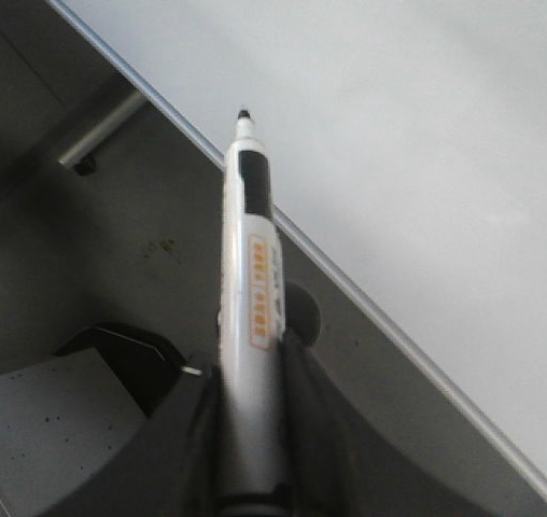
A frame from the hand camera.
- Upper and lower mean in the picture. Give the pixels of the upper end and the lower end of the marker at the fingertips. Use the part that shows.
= (246, 110) and (256, 516)
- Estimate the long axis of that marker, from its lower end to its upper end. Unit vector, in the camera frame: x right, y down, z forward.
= [-0.05, -0.70, 0.71]
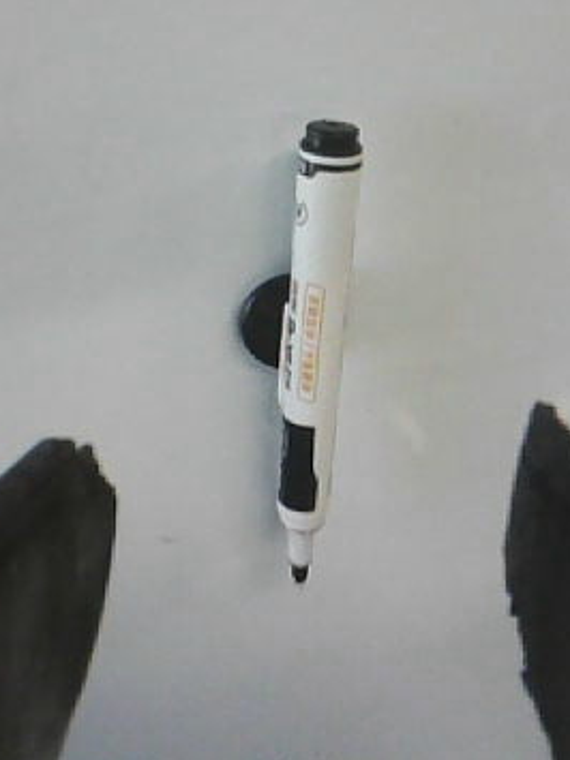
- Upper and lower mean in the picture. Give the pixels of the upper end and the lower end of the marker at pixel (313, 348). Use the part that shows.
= (329, 120) and (297, 583)
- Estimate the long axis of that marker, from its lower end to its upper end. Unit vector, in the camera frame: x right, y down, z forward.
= [0.05, -0.87, -0.50]
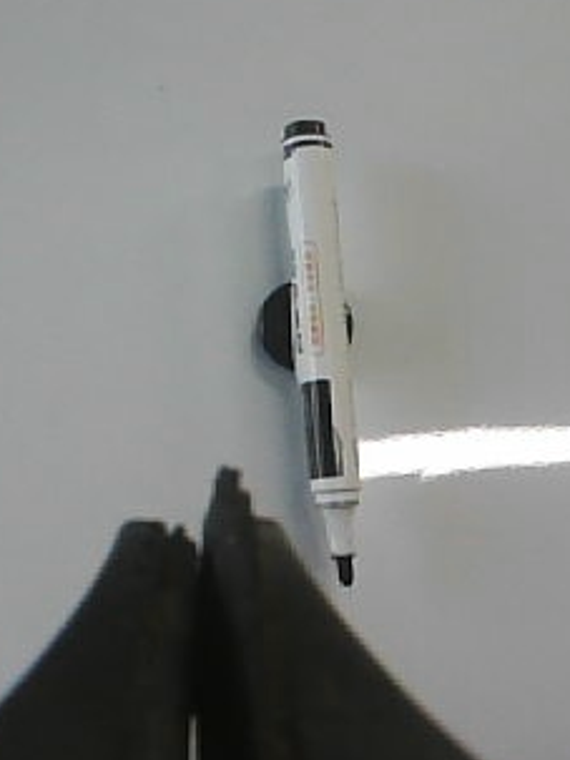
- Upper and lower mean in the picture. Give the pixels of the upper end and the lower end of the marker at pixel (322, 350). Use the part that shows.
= (302, 120) and (342, 583)
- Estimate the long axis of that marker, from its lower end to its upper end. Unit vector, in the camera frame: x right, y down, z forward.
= [-0.08, -0.98, 0.18]
